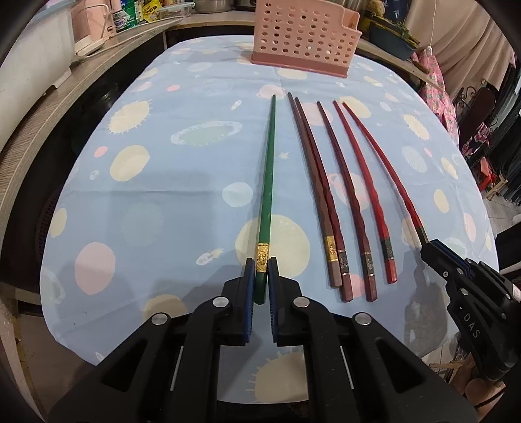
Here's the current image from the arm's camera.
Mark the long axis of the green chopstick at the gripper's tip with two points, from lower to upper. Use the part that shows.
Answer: x=258, y=304 and x=273, y=95
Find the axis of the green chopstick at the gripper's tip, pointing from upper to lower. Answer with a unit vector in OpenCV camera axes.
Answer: (-0.08, 0.88, -0.48)
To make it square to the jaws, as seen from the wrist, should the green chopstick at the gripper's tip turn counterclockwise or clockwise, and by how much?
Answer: turn it 6 degrees CCW
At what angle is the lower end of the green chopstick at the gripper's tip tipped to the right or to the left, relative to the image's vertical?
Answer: 4 degrees left
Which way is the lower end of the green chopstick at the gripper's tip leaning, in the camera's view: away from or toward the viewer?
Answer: toward
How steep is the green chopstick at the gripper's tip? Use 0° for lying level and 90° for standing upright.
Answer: 2 degrees
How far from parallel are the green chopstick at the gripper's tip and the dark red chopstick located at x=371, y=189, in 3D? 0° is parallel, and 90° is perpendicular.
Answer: 7 degrees
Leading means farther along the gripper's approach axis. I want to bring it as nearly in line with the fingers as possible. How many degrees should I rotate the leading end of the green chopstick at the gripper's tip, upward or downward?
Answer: turn it 46 degrees down
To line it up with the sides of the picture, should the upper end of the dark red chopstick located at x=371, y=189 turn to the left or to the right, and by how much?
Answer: turn it 18 degrees right
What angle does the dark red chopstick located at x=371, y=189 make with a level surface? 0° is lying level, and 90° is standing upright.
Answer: 0 degrees
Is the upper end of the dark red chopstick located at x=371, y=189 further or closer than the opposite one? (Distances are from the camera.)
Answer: further
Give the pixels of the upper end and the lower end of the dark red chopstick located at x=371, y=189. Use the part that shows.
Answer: x=334, y=101 and x=392, y=283
